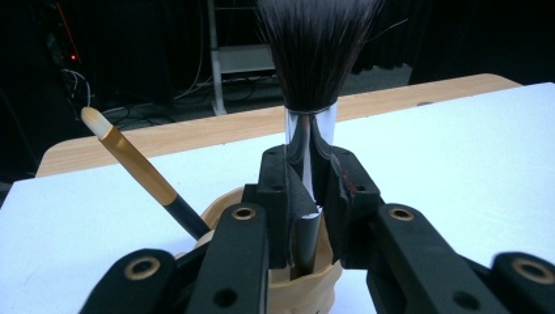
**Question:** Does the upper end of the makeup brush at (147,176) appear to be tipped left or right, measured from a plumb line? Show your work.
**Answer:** Ends: upper (84,108); lower (203,235)
Axis, lower to upper (right, down, forward): [-0.30, -0.69, -0.66]
Up: [0.03, -0.78, -0.63]
Result: left

